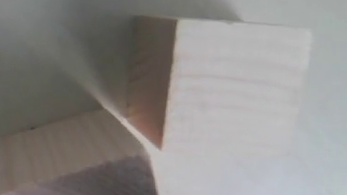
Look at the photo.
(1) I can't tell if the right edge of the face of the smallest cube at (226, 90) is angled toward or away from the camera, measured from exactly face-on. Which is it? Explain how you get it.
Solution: Normal (right, down, forward): [0.35, 0.21, -0.92]
Result: away from the camera
